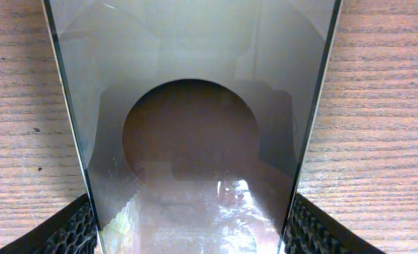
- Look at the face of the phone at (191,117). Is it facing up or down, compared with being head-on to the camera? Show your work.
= Normal (right, down, forward): [0.08, 0.38, -0.92]
Result: Down
